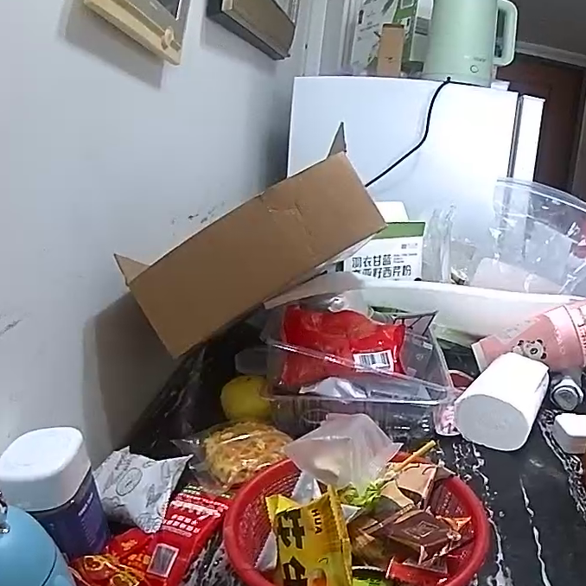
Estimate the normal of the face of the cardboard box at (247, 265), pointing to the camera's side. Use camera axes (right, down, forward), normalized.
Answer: [0.07, 0.04, -1.00]
